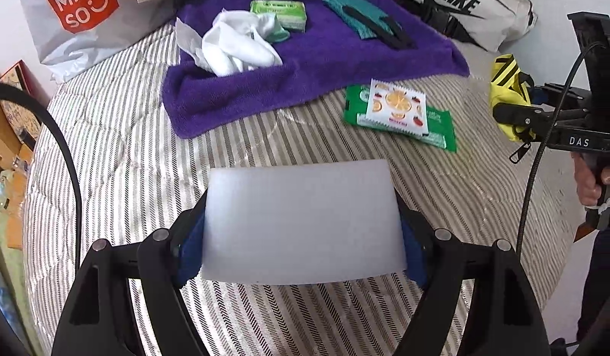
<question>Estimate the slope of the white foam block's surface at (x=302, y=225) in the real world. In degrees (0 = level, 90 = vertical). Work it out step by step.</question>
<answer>Normal (right, down, forward): x=0.02, y=-0.33, z=-0.94
Up: x=0.10, y=-0.44, z=-0.89
Result: 8 degrees.</answer>
